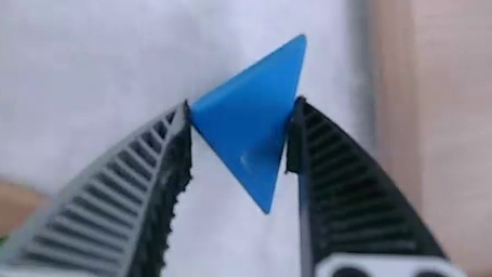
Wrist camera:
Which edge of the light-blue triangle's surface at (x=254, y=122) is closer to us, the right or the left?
The left edge.
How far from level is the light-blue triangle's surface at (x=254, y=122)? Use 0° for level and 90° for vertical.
8°.
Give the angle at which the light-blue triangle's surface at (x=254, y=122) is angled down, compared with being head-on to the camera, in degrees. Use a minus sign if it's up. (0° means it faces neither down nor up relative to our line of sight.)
22
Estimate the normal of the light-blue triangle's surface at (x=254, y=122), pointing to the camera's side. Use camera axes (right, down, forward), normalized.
x=0.20, y=0.39, z=-0.90
